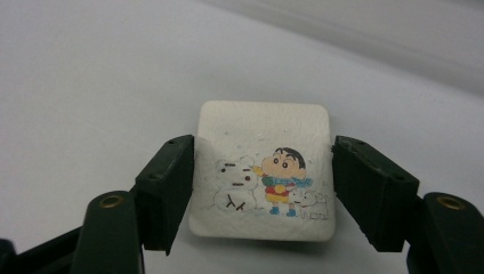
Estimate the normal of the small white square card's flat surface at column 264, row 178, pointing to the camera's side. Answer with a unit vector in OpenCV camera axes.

[-0.05, -0.32, -0.95]

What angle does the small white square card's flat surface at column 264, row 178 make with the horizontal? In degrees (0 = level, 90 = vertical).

1°.

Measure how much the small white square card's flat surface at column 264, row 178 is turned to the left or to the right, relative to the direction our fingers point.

4° left.

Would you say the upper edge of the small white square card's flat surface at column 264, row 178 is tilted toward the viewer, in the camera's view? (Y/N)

N

